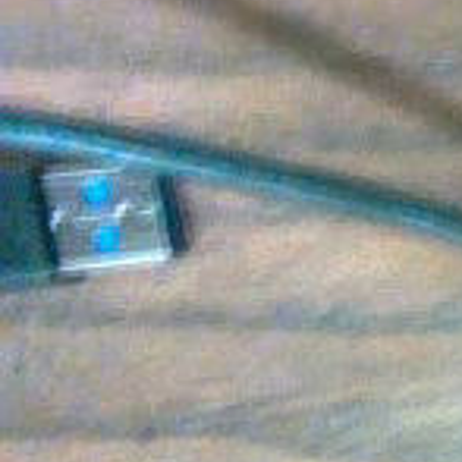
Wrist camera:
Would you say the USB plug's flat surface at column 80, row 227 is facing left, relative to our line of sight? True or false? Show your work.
Normal (right, down, forward): x=-0.43, y=0.04, z=-0.90
Result: true
